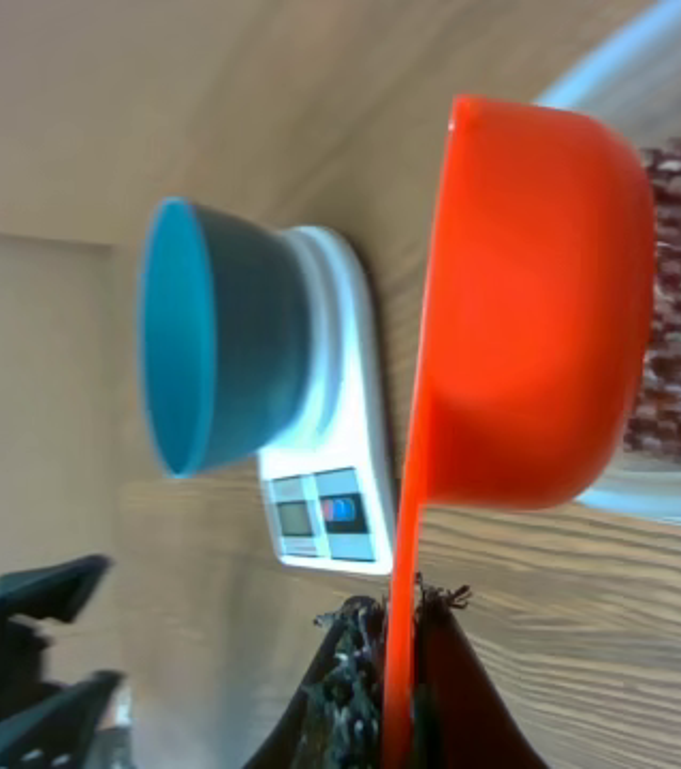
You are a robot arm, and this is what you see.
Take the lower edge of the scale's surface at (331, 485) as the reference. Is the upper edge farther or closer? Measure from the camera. closer
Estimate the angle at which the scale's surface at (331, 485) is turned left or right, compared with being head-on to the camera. 63° left
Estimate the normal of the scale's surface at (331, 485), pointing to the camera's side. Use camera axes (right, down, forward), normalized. x=-0.87, y=0.12, z=-0.48
